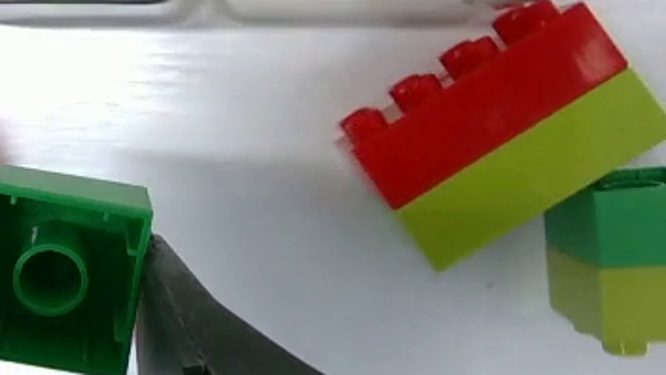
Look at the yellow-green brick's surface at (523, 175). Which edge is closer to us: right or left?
left
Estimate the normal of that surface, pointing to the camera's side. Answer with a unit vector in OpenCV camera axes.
[0.13, 0.13, -0.98]
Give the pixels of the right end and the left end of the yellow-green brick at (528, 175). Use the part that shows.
(656, 94) and (417, 246)
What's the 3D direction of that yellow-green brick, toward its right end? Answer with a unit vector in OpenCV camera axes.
[0.82, -0.57, 0.03]
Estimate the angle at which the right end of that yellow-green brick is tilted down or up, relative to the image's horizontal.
up by 32 degrees
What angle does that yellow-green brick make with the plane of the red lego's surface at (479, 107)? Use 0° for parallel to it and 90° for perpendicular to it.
0 degrees
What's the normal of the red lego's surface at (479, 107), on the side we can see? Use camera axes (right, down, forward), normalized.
[0.11, 0.09, -0.99]
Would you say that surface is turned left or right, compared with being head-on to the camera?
right
